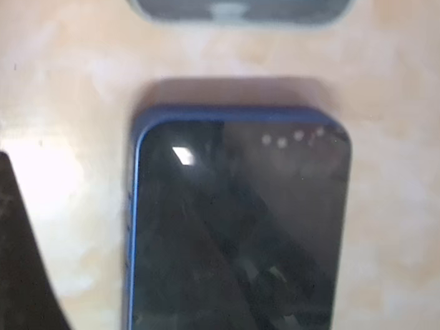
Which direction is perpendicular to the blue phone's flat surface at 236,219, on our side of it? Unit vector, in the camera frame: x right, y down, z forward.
[0.39, 0.55, -0.74]

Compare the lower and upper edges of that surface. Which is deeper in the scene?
the lower edge

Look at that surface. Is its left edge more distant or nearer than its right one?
nearer

